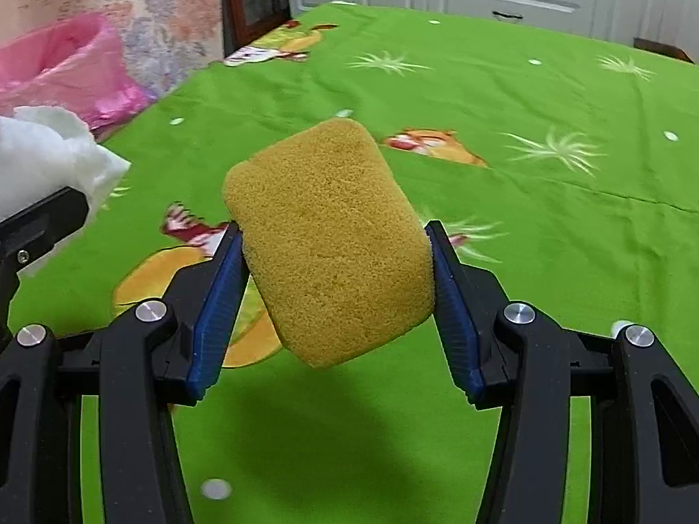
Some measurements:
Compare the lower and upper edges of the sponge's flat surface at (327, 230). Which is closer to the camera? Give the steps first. Normal (right, down, forward): [-0.05, -0.25, -0.97]
Result: The lower edge
